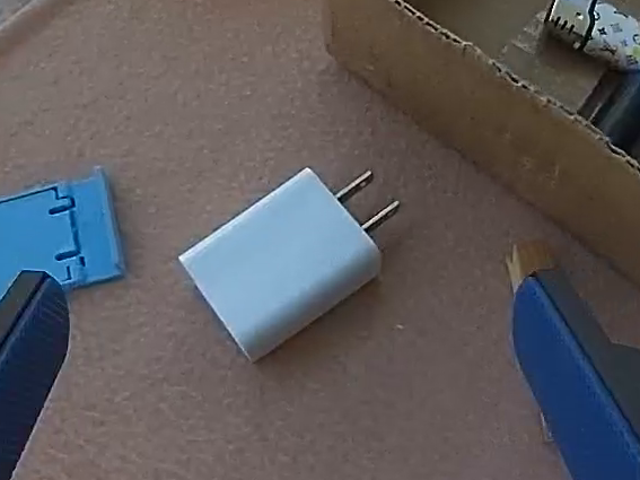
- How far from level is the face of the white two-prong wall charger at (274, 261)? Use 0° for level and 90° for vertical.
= 2 degrees
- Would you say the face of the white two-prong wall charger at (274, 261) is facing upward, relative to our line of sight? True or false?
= true
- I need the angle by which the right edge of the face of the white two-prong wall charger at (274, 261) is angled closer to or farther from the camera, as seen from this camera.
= 5 degrees closer
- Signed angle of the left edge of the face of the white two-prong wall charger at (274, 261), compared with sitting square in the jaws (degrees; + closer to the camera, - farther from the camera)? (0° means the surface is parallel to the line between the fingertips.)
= -4
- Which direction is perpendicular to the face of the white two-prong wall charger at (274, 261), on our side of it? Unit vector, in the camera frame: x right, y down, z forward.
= [-0.03, -0.34, -0.94]
